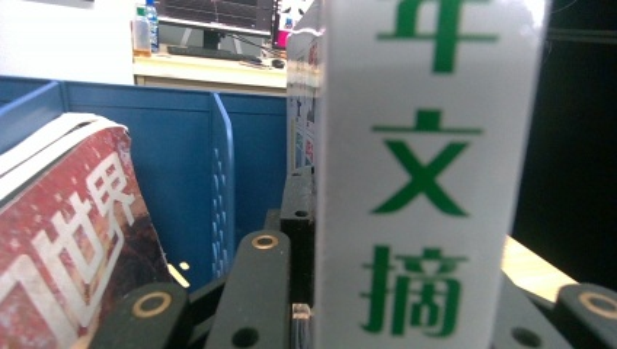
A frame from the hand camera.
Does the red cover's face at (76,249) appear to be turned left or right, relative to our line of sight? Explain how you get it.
Normal (right, down, forward): (0.97, -0.18, 0.18)
Result: right

